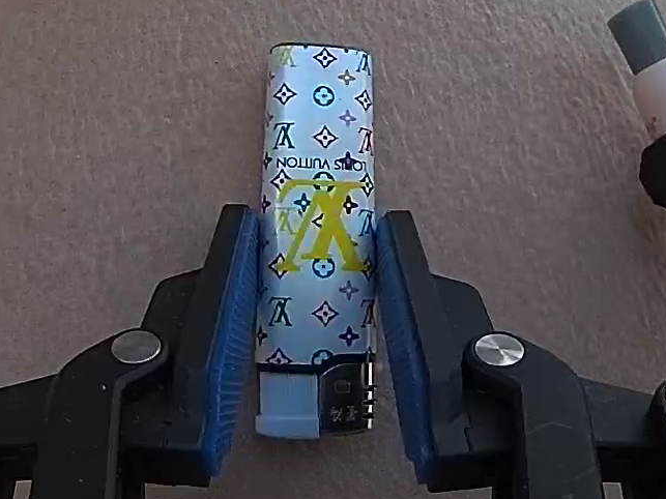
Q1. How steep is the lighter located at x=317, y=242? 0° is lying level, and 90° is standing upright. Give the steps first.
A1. Ends: lower x=311, y=439; upper x=322, y=44
Axis, upper to lower (right, down, forward): [-0.02, 0.99, -0.10]
Up: [0.27, -0.11, -0.96]
Result: 1°

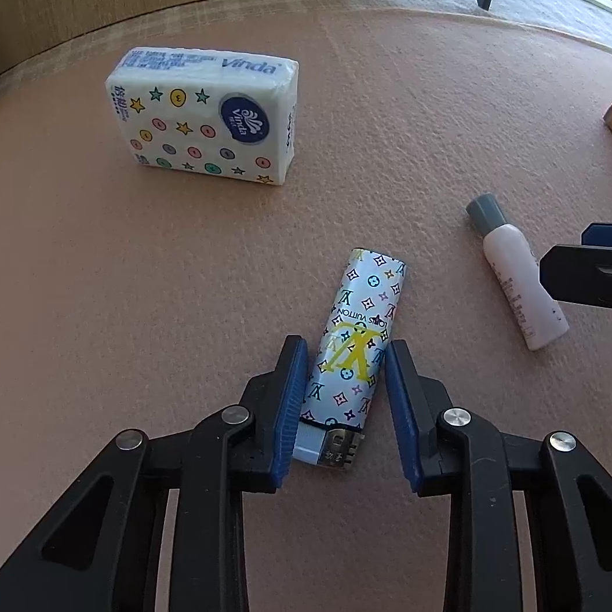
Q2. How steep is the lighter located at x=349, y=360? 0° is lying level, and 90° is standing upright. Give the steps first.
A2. Ends: lower x=318, y=465; upper x=378, y=253
Axis, upper to lower (right, down, forward): [-0.31, 0.90, -0.30]
Up: [0.04, -0.27, -0.96]
Result: 2°

